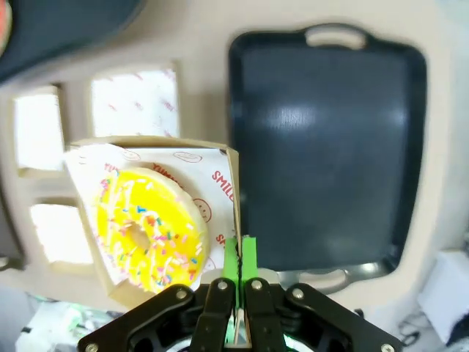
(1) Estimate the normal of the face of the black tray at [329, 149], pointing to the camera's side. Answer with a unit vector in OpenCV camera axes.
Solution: x=-0.03, y=0.31, z=-0.95
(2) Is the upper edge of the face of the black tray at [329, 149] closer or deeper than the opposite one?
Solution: closer
